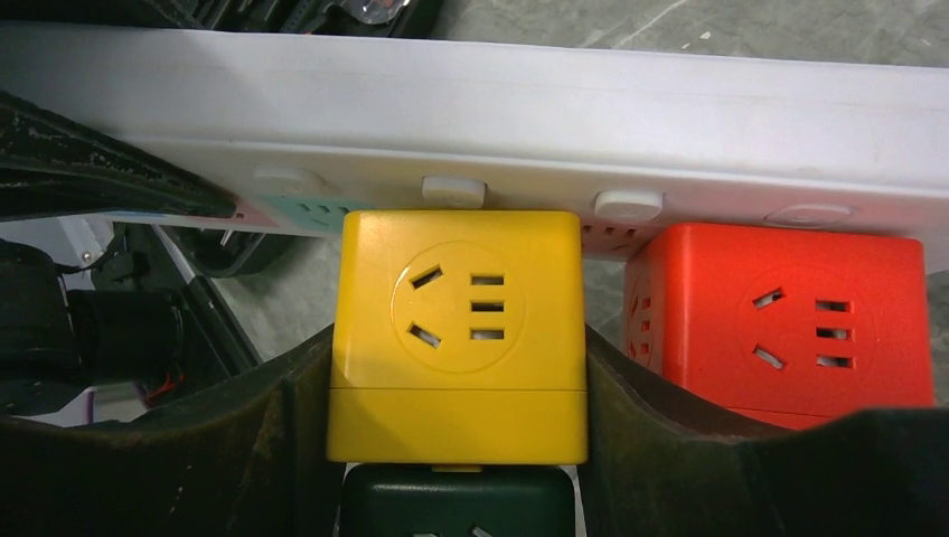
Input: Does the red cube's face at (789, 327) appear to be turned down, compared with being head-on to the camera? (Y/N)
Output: N
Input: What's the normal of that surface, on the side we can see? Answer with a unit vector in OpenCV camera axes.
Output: [-0.03, -0.23, -0.97]
